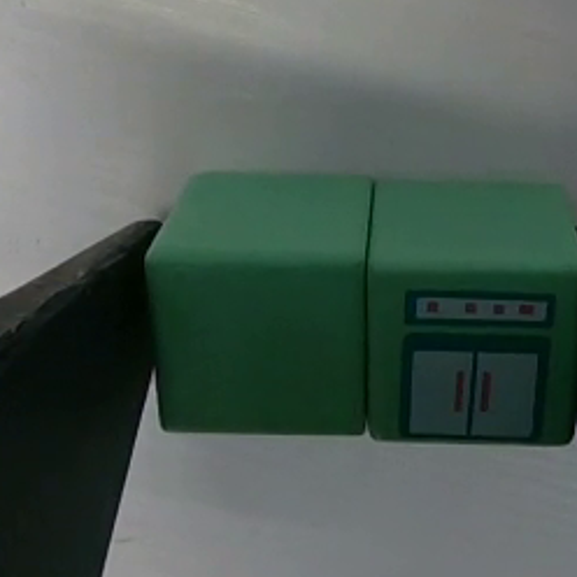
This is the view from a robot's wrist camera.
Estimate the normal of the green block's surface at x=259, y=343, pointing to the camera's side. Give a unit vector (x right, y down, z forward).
(-0.14, 0.44, -0.89)
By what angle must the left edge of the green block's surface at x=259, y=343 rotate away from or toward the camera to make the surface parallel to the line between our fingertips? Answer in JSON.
{"turn": "toward", "degrees": 1}
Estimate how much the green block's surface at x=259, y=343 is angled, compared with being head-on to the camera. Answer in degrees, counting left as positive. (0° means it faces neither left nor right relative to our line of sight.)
11
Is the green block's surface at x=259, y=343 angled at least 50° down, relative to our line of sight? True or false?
false
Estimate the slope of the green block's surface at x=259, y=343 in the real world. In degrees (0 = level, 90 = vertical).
3°
